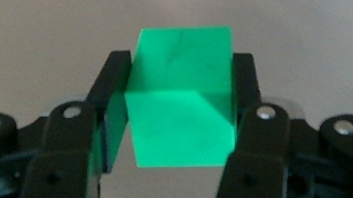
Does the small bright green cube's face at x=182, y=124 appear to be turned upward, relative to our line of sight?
no
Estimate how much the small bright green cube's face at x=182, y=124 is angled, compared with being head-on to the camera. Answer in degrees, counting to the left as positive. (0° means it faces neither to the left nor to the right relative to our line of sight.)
8
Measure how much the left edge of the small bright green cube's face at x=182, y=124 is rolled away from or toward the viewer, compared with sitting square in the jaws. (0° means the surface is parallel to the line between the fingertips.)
away by 3 degrees
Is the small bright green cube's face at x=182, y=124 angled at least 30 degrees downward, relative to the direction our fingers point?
no
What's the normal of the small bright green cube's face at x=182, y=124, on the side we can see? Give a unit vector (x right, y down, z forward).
(-0.11, 0.64, -0.76)
